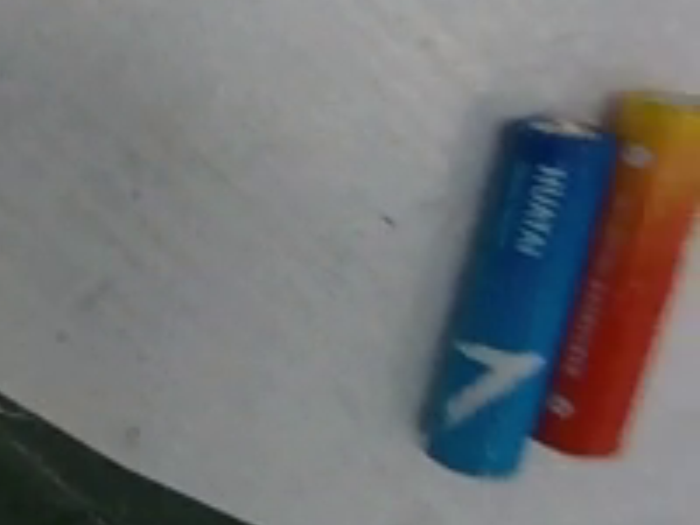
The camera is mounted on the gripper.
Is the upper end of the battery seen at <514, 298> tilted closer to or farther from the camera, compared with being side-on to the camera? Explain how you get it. Ends: upper <570, 119>; lower <460, 471>
Axis, lower to upper (right, down, forward): [0.23, -0.93, -0.28]
Result: closer
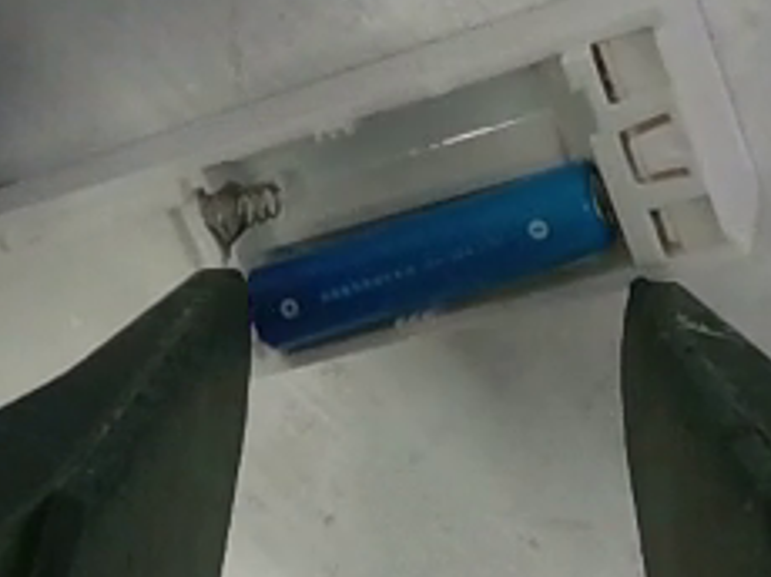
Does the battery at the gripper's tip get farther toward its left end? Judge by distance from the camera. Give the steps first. Ends: left <251, 317>; right <606, 202>
Axis, right to left (right, down, forward): [-0.93, 0.30, 0.22]
Result: yes
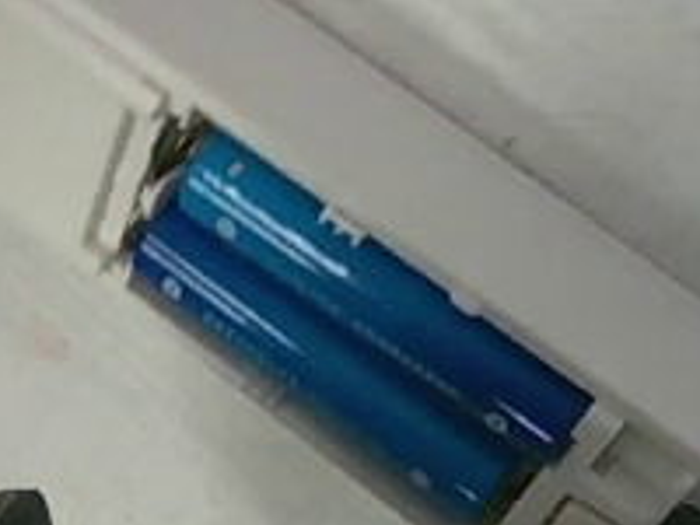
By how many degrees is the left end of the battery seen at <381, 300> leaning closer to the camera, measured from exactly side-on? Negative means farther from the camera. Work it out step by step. Ends: left <189, 160>; right <571, 439>
Axis, right to left (right, down, forward): [-0.80, -0.58, 0.15]
Result: -7
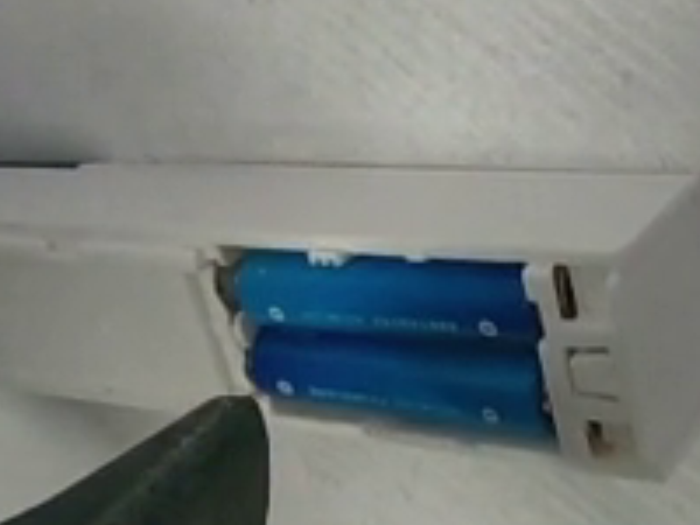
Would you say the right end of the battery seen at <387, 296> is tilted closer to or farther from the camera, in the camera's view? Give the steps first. Ends: right <543, 304>; left <227, 288>
Axis, left to right (right, down, forward): [0.79, 0.03, -0.62]
Result: closer
